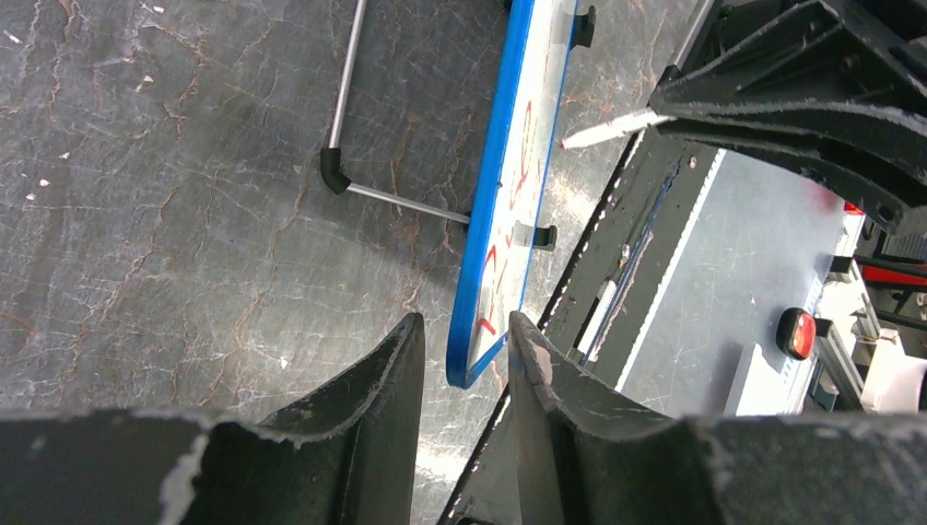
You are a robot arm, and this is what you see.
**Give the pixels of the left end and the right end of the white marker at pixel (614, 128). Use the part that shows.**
(561, 146) and (672, 109)

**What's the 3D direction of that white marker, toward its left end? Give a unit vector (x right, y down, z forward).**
(-0.87, 0.21, 0.45)

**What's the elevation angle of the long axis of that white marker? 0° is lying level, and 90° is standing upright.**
58°

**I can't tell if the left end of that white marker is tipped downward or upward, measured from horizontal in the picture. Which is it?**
down

